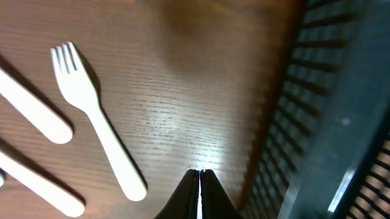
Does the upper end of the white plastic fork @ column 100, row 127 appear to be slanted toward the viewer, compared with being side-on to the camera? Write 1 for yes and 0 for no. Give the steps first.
Ends: upper column 55, row 45; lower column 141, row 199
Axis, lower to upper (right, down, forward): x=-0.32, y=-0.89, z=-0.33
Result: 1
